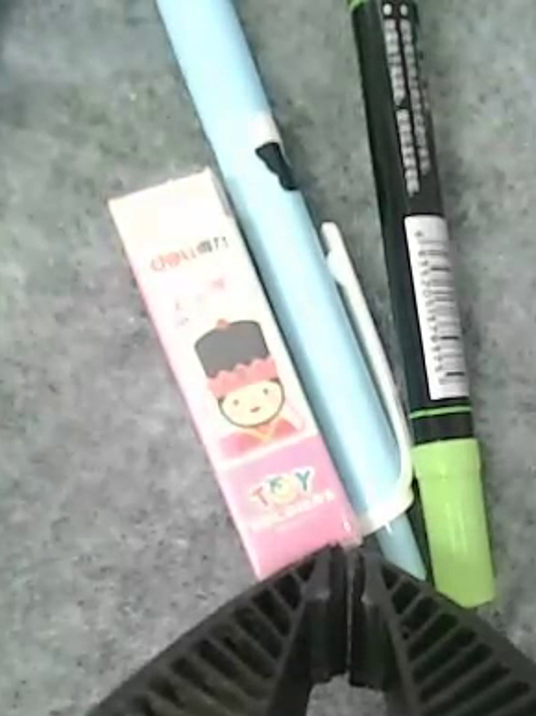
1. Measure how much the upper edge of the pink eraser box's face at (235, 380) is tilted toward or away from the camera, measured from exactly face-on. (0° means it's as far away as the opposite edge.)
8° away from the camera
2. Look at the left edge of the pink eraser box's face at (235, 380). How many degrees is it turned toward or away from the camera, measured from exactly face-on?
5° away from the camera
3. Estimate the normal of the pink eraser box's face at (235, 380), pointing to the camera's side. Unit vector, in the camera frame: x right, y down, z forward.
x=-0.04, y=-0.16, z=-0.99
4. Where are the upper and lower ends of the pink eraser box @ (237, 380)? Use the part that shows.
(157, 185) and (310, 562)
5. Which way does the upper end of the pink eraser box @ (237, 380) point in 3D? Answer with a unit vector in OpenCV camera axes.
x=-0.36, y=-0.92, z=0.17
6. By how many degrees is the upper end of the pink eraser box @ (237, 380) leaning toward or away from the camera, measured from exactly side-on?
9° away from the camera
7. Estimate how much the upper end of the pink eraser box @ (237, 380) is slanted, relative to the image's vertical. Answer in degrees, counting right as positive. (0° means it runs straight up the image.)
-22
